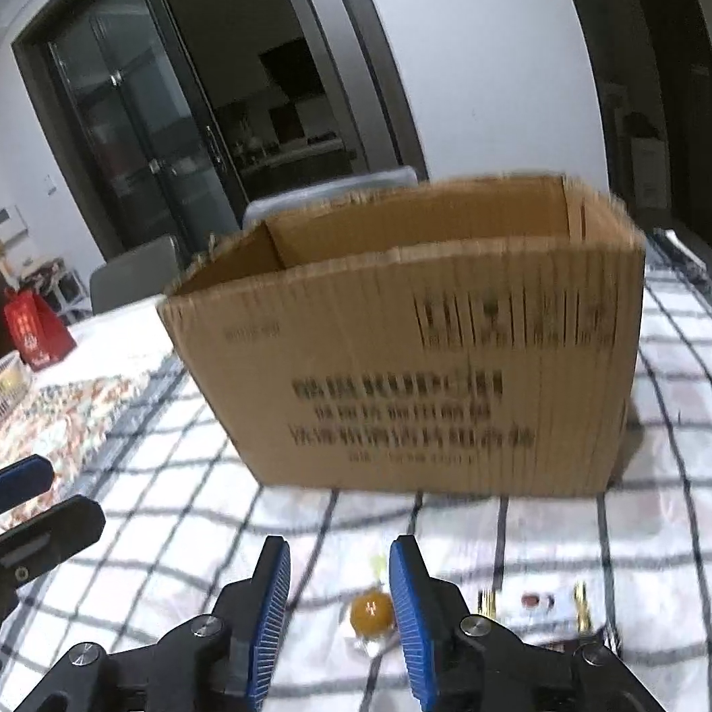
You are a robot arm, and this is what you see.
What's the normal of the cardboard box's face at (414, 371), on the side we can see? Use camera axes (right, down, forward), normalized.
[-0.25, 0.59, -0.77]
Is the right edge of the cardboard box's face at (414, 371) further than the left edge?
No
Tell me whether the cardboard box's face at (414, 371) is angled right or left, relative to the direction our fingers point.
Left
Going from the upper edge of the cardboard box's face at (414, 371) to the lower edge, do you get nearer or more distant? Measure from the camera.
More distant
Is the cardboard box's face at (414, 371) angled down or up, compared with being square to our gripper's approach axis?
Down
